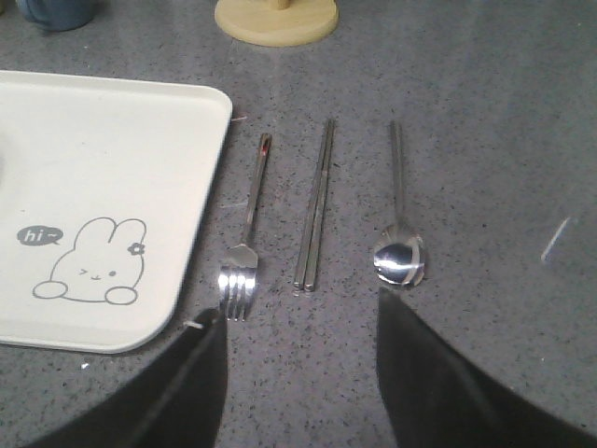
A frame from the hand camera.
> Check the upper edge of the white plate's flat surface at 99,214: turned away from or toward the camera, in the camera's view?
Away from the camera.
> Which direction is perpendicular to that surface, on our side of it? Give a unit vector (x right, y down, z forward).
(0.02, -0.64, -0.77)
